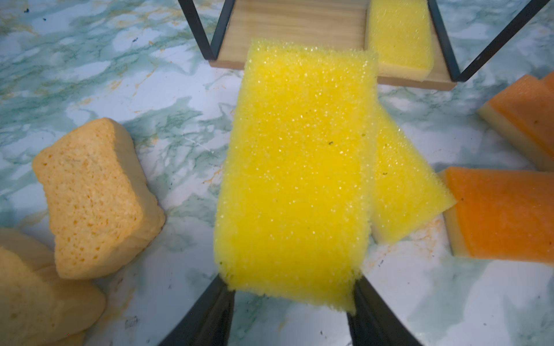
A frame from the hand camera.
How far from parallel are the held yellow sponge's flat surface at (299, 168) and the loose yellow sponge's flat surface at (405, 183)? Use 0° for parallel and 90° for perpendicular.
9°
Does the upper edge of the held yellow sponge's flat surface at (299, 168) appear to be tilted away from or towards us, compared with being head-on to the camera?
away from us
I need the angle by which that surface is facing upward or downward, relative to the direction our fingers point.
upward by 41°
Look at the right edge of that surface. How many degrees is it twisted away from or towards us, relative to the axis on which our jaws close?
away from us by 1°
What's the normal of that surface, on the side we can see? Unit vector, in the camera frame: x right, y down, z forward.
(-0.04, -0.19, -0.98)
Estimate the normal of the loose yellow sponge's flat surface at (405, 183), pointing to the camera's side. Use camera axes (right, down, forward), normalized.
(-0.04, -0.35, -0.94)
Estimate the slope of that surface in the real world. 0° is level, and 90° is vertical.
0°
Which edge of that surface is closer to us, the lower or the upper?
the lower edge
